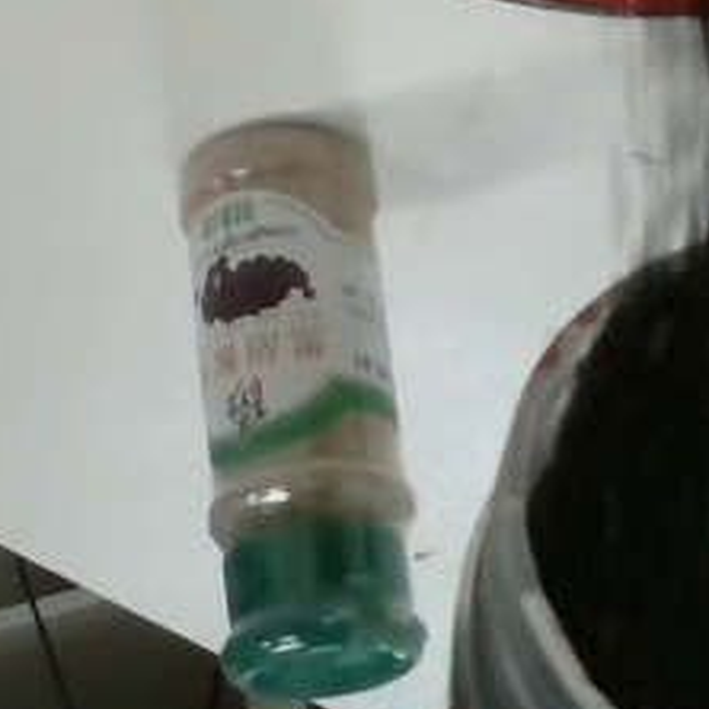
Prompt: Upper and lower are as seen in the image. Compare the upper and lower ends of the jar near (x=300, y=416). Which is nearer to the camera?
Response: the lower end

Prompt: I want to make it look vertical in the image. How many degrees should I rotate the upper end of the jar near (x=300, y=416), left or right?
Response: turn it right by 7 degrees

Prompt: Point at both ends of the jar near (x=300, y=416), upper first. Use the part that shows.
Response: (x=265, y=122) and (x=333, y=696)

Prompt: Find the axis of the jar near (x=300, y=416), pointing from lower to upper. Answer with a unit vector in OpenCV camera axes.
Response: (-0.11, -0.89, 0.45)

